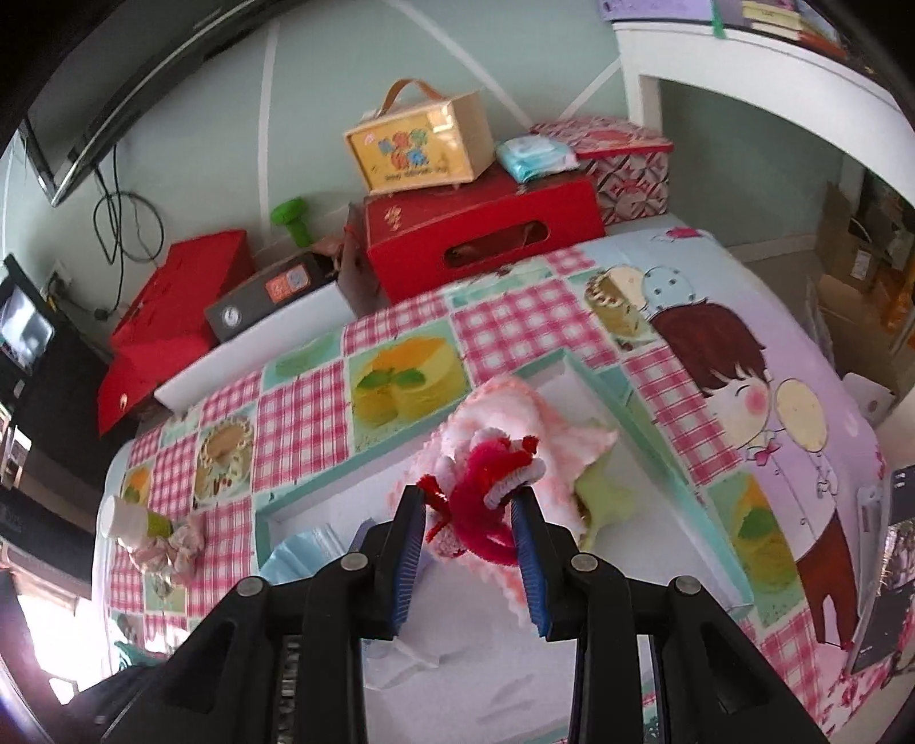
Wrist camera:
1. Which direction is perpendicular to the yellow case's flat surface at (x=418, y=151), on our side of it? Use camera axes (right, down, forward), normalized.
[-0.40, 0.77, -0.50]
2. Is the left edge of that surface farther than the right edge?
Yes
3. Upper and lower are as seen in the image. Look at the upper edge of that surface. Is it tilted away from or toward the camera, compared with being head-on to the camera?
Toward
